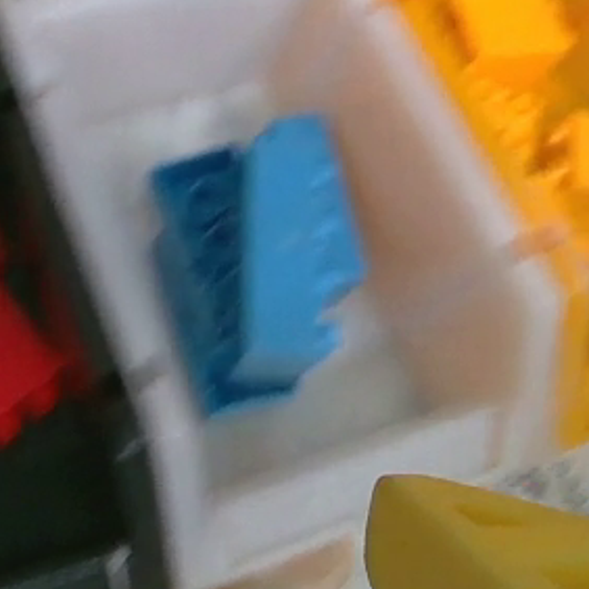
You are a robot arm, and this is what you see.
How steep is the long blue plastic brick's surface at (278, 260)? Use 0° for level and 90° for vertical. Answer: 2°
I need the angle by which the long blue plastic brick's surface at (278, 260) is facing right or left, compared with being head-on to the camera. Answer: right by 15°
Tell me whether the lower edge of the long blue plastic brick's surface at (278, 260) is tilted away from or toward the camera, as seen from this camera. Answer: toward
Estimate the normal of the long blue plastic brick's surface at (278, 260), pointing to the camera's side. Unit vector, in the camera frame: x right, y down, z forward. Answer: [0.27, -0.30, -0.92]
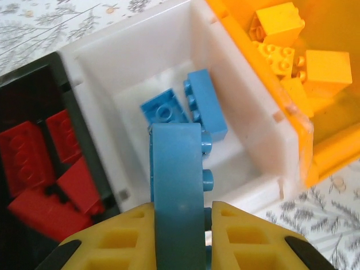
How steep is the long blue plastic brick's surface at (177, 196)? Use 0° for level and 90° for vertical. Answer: 11°
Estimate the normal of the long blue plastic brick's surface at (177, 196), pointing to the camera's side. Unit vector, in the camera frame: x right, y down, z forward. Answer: [0.03, -0.11, -0.99]
